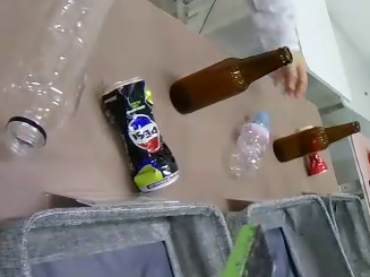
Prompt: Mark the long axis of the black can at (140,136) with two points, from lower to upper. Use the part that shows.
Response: (162,188) and (121,83)

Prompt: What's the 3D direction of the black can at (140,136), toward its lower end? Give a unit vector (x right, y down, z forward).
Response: [0.37, 0.93, 0.06]

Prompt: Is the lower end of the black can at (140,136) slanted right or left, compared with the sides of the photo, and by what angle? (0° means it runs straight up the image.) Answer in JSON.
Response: {"direction": "right", "degrees": 21}

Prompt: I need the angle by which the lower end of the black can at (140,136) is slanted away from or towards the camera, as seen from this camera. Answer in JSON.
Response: {"direction": "away", "degrees": 1}

